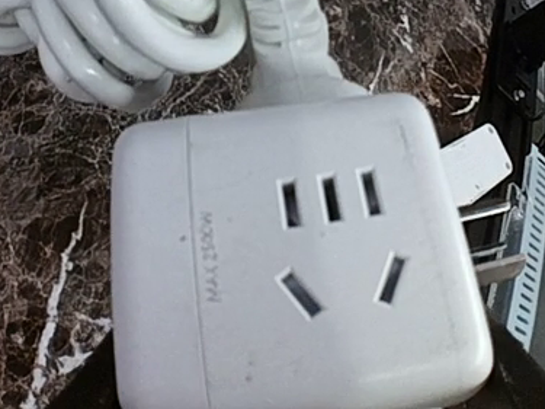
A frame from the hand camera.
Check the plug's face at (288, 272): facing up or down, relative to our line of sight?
Up
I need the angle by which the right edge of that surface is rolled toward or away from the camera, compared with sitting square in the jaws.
Away by 3°
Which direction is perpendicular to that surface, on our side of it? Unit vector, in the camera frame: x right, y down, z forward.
x=-0.04, y=-0.31, z=-0.95
